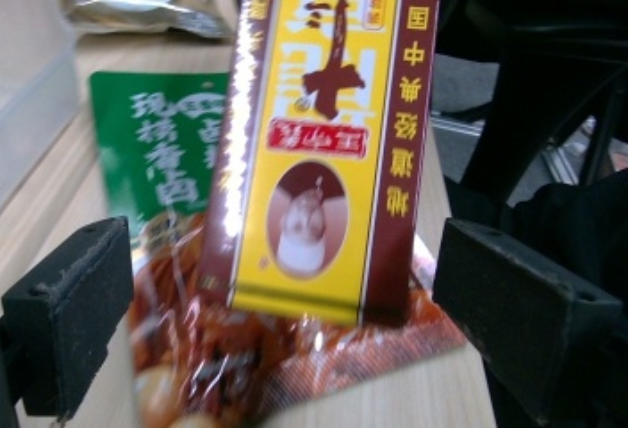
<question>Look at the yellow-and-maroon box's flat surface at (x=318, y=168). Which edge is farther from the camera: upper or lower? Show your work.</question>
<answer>Normal (right, down, forward): [0.01, -0.14, -0.99]
Result: upper</answer>
